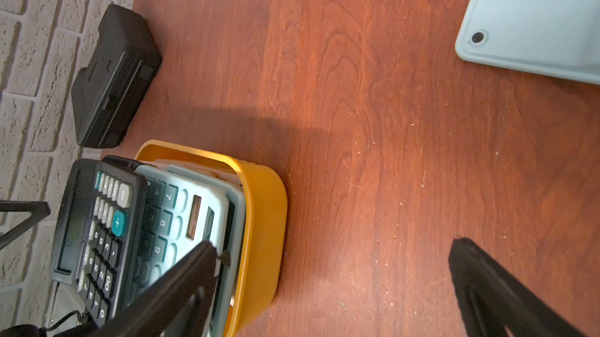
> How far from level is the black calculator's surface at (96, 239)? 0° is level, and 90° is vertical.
2 degrees
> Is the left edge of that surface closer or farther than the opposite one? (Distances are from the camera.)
Farther
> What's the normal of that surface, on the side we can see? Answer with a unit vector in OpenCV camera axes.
x=-0.64, y=0.00, z=-0.77
